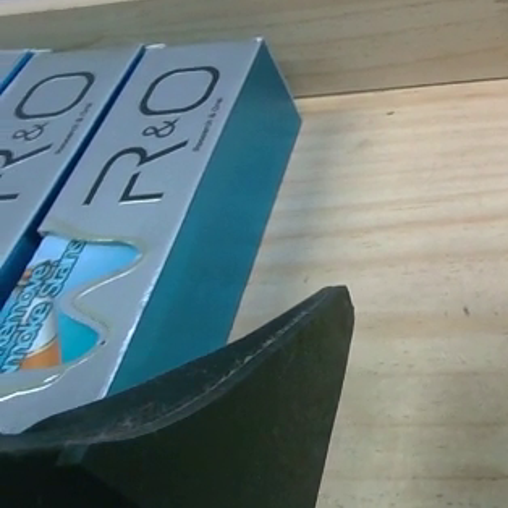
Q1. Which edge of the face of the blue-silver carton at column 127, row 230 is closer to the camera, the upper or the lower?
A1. Lower.

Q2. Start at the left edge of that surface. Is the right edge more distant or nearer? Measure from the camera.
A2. Nearer.

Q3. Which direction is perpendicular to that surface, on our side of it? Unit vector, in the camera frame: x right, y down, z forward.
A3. [-0.45, -0.56, -0.70]

